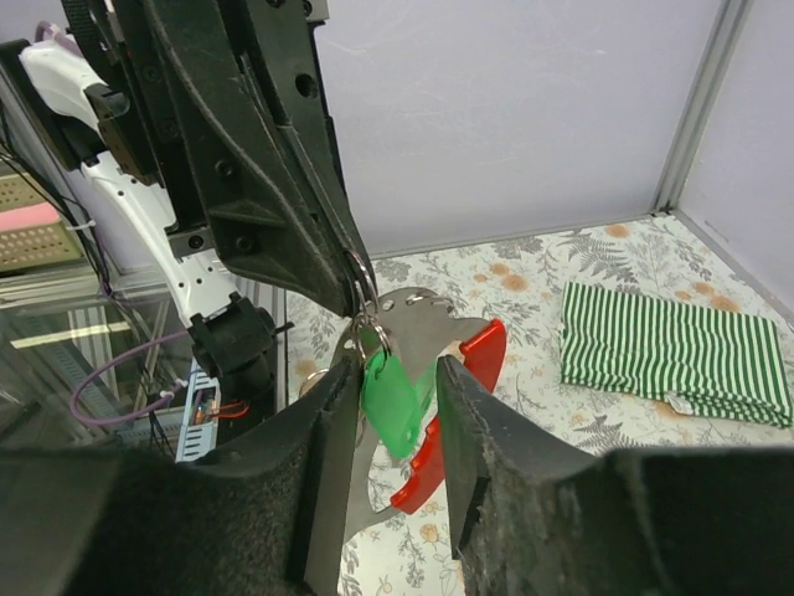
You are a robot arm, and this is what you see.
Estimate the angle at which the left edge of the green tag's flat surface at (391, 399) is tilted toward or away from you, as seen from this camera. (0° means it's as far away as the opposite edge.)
toward by 19°
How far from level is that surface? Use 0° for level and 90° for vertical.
70°
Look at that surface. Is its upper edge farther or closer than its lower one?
closer
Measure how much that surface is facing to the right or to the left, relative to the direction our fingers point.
right by 20°
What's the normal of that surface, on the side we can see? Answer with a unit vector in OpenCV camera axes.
(0.29, 0.33, -0.90)
